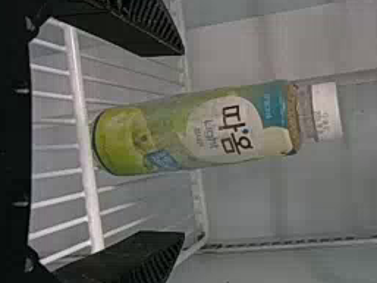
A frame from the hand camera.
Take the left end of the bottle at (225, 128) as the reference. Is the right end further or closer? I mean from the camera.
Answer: Closer
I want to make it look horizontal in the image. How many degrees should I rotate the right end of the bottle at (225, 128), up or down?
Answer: Turn it 11 degrees down
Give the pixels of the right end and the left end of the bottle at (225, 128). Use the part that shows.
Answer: (338, 106) and (94, 153)
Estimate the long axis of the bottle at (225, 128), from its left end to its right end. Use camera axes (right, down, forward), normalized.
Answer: [0.89, -0.18, -0.43]
